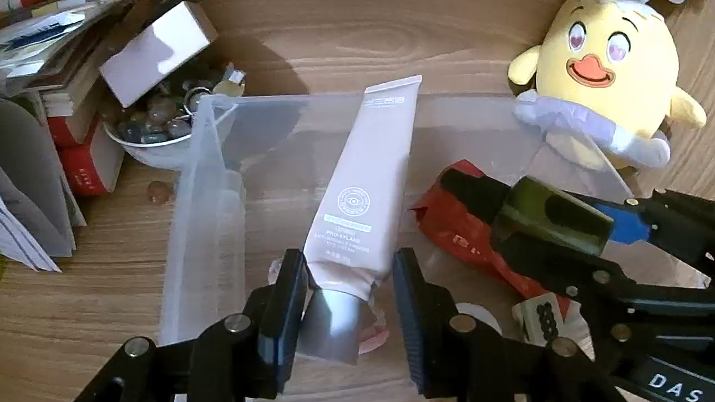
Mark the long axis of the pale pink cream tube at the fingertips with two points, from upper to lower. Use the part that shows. (395, 69) and (320, 358)
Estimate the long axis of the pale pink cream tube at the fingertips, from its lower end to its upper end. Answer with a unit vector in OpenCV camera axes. x=0.22, y=-0.80, z=0.55
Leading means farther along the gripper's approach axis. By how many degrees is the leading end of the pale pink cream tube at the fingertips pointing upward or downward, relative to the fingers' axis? upward by 36 degrees
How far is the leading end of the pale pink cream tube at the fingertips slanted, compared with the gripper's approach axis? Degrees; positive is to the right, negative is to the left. 16
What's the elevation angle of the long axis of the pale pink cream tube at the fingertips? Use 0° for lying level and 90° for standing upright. 6 degrees
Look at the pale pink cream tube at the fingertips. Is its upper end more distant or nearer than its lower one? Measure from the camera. more distant
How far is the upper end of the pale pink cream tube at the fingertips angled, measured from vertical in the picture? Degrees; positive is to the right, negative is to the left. 15
